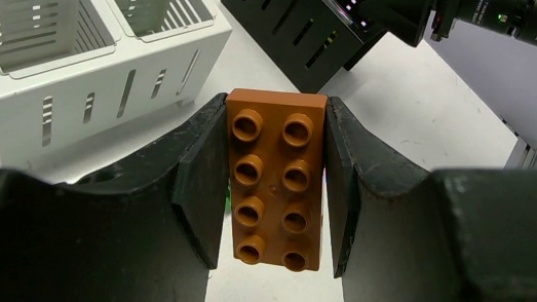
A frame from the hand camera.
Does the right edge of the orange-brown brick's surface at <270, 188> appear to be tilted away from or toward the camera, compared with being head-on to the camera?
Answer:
toward
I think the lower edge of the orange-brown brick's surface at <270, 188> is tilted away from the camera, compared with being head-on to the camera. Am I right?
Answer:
yes
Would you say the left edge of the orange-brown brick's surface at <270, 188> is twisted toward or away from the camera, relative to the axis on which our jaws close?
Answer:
away
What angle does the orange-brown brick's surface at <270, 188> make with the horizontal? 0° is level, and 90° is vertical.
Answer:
64°
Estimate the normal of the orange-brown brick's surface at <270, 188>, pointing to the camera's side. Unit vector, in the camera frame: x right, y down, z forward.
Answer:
x=-0.21, y=0.47, z=-0.86
